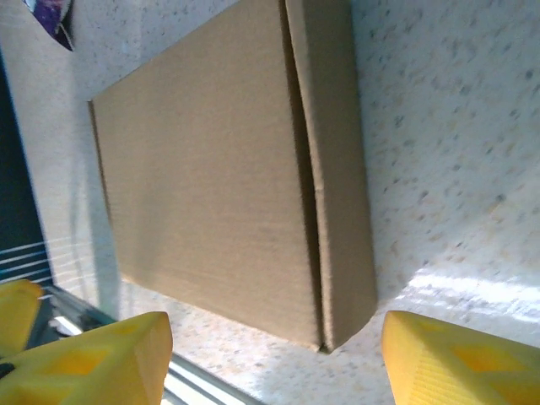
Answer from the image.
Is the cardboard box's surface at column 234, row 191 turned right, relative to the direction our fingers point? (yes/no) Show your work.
Normal (right, down, forward): x=-0.68, y=0.18, z=-0.71
Fingers: x=0.01, y=-0.43, z=0.90
Result: No

